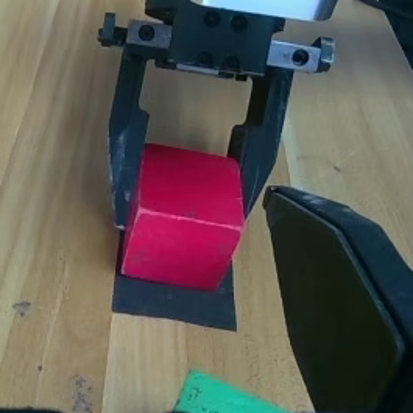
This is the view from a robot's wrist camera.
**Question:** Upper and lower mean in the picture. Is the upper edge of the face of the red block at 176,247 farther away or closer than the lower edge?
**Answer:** closer

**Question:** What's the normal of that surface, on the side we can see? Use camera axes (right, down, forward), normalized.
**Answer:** (0.00, 0.69, -0.73)

